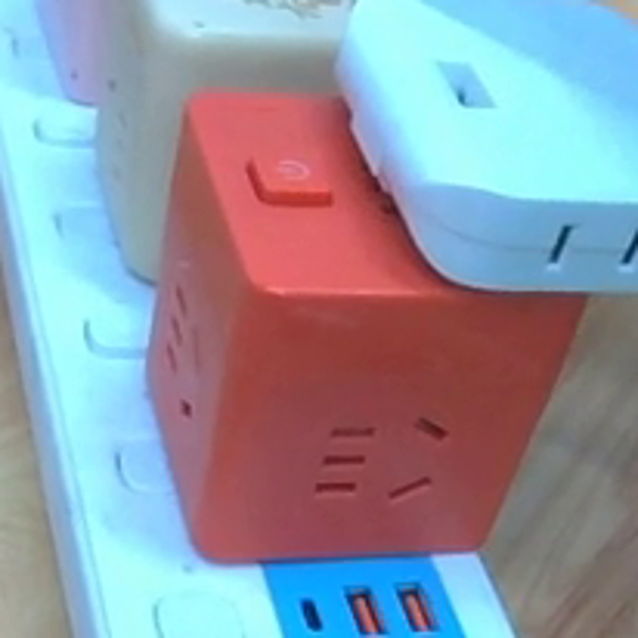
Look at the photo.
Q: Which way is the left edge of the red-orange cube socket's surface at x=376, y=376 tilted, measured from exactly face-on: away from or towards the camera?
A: towards the camera
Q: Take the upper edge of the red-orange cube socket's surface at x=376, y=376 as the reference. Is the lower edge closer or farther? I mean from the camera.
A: farther
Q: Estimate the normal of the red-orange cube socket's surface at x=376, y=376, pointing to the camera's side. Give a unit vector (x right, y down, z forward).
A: (0.23, 0.60, -0.77)
